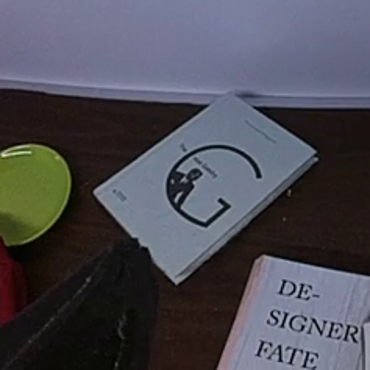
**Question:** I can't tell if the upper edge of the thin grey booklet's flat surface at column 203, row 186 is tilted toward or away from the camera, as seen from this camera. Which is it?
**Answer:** away

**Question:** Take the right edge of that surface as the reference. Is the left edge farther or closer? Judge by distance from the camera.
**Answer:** farther

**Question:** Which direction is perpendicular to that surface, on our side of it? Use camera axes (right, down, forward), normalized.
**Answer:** (-0.23, -0.56, -0.80)

